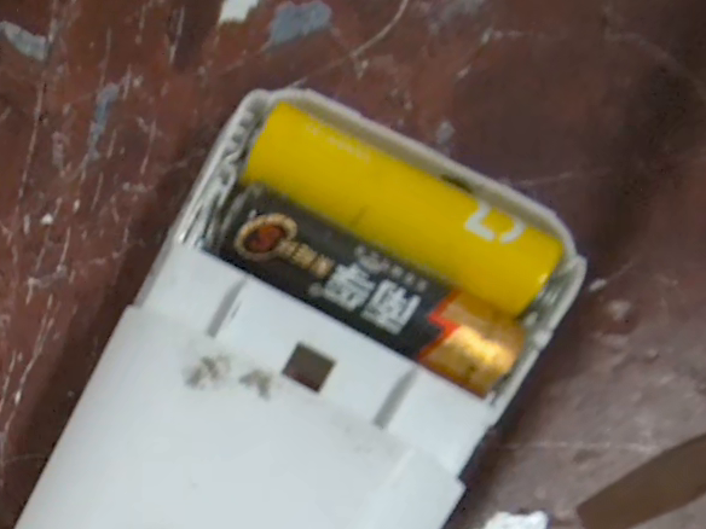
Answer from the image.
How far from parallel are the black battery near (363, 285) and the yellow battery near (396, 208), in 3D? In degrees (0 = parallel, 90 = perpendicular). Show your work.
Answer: Ends: right (513, 367); left (223, 208)
Axis, left to right (right, down, forward): (0.86, 0.51, 0.08)
Other ends: right (545, 284); left (257, 136)
Other axis, left to right: (0.87, 0.50, 0.06)
Result: 1 degree
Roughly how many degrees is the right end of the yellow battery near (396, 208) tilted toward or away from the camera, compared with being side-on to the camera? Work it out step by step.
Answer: Ends: right (545, 284); left (257, 136)
Axis, left to right (right, down, forward): (0.87, 0.50, 0.06)
Result: 4 degrees away
